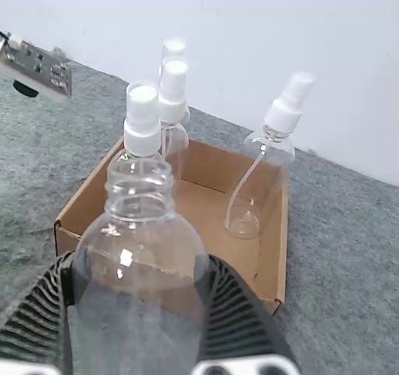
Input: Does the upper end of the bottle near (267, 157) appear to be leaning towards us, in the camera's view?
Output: Yes
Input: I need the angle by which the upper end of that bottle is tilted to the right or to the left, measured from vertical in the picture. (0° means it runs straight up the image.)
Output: To the right by 22 degrees
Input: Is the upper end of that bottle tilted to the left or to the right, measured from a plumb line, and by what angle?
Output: To the left by 1 degree
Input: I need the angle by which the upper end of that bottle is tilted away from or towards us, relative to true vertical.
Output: Towards us by 13 degrees
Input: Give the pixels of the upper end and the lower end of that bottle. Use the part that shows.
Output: (301, 71) and (235, 236)
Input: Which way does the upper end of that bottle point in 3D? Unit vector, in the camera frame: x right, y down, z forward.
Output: (0.12, -0.62, -0.78)
